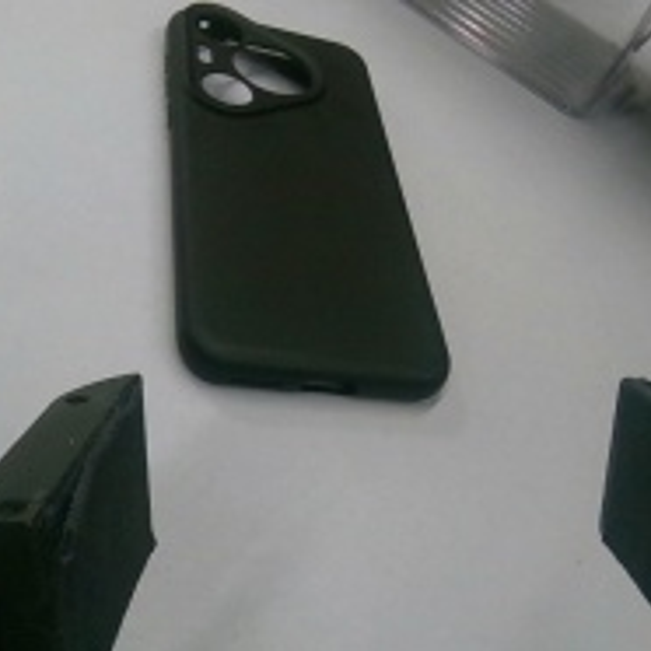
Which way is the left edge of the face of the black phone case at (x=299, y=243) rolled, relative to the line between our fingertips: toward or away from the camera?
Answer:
toward
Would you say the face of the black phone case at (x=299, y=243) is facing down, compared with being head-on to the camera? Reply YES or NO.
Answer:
NO
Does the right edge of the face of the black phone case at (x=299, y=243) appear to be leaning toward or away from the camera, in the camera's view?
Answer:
away
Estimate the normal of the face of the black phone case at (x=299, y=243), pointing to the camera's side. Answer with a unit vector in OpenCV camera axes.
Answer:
x=0.33, y=-0.62, z=-0.71
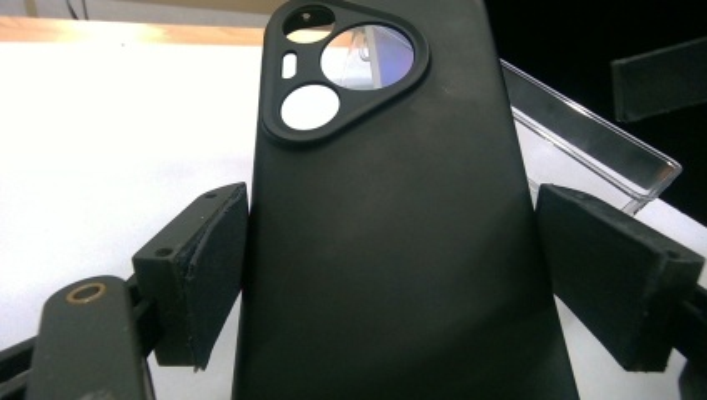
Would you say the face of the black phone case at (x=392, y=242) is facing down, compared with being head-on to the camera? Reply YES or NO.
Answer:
NO
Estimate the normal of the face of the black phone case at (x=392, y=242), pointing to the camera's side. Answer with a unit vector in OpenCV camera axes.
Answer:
x=-0.05, y=-0.33, z=-0.94
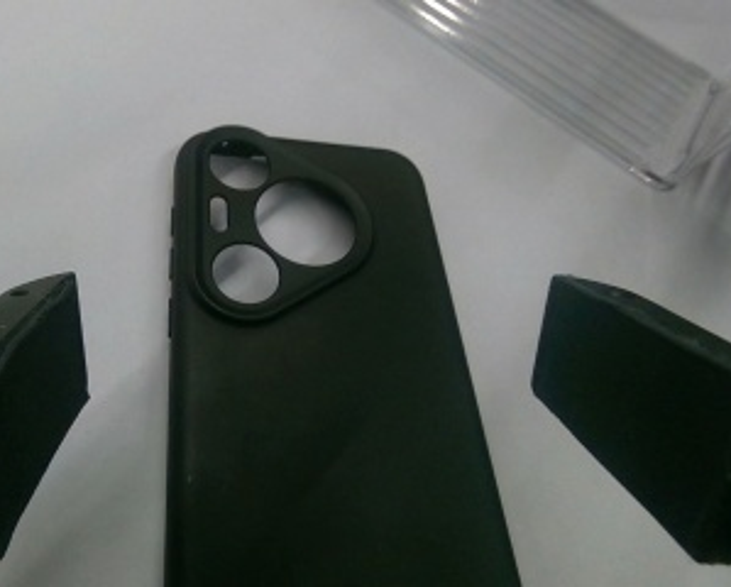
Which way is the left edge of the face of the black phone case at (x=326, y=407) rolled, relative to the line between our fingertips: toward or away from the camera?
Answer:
toward
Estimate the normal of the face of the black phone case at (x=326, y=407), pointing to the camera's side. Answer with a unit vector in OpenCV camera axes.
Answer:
x=0.36, y=-0.45, z=-0.82
